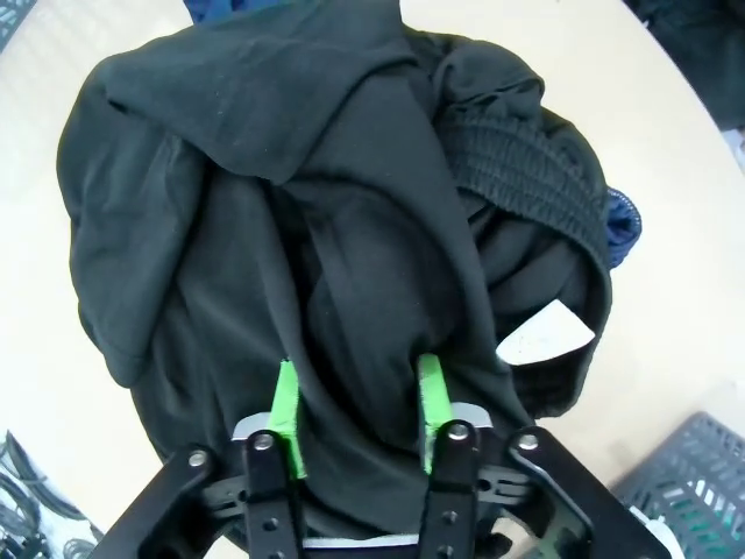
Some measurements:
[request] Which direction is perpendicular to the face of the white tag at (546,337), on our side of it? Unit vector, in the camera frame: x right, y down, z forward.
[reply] x=0.05, y=0.37, z=-0.93
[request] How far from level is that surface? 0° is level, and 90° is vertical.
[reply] 13°
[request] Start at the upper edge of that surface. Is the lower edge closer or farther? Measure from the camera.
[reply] farther
